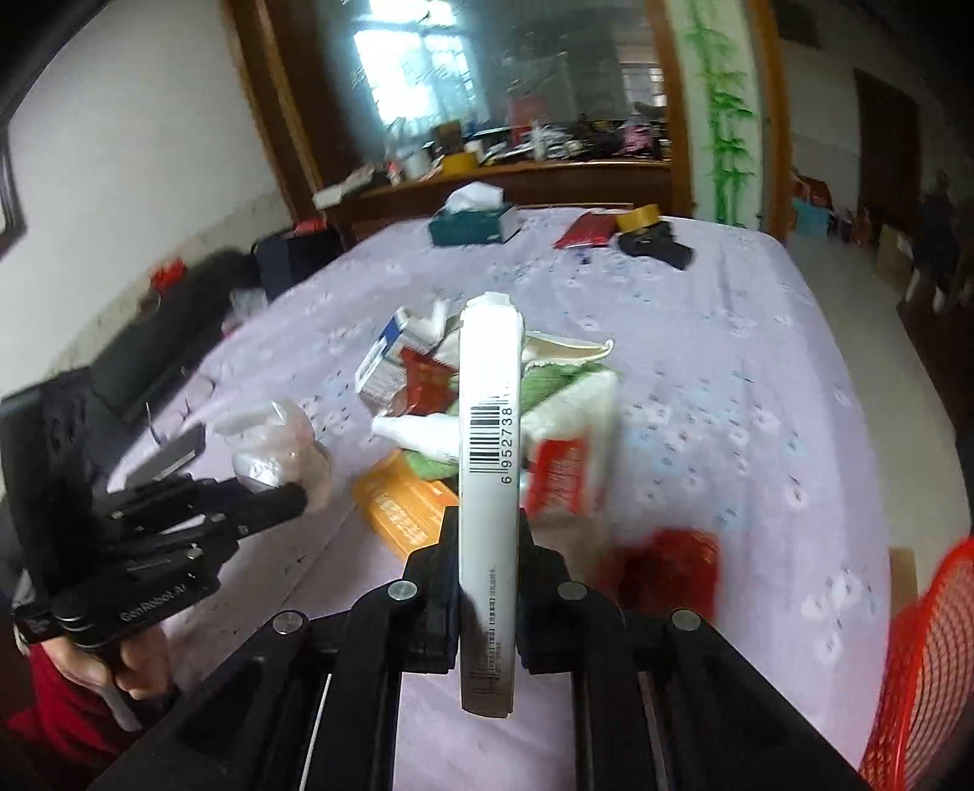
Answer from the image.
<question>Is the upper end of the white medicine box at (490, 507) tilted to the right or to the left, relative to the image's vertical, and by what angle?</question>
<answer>0 degrees</answer>
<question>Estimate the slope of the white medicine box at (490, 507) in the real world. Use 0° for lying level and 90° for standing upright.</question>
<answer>43 degrees</answer>
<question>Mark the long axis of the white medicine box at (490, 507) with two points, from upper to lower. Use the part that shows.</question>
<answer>(488, 292) and (490, 719)</answer>
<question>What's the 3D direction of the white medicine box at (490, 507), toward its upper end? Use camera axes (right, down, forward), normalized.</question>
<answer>x=-0.01, y=-1.00, z=0.08</answer>
